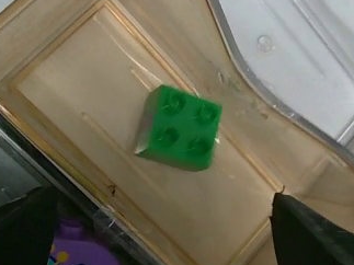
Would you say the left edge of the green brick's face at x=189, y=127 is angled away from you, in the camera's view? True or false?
false
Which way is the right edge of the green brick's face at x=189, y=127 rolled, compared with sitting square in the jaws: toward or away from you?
away from me
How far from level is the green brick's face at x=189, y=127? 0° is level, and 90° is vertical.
3 degrees
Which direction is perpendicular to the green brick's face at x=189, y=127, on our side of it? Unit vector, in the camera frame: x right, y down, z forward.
[0.25, -0.05, -0.97]
